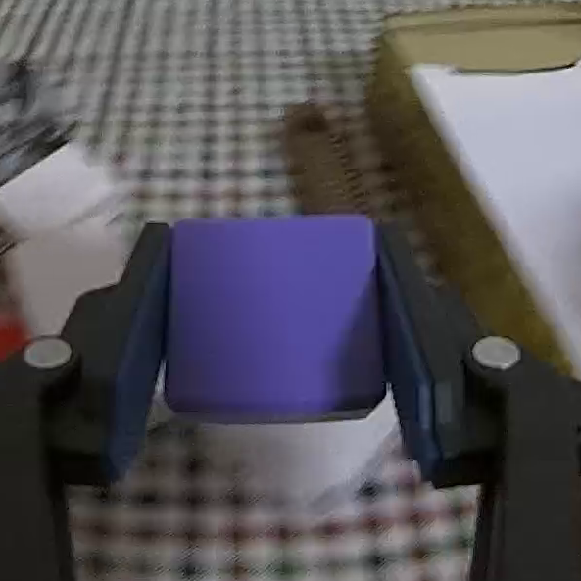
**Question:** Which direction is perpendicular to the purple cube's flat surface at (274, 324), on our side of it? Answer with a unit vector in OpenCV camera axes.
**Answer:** (0.02, -0.23, -0.97)

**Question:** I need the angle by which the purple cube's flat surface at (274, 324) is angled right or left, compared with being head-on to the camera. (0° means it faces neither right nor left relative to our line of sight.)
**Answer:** 0°.

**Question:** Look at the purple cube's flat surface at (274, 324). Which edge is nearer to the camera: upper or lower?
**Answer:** The lower edge.

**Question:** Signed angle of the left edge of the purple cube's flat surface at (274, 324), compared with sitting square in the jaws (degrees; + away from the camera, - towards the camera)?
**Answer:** 1

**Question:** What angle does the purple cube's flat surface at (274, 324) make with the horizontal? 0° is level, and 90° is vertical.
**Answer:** 20°.

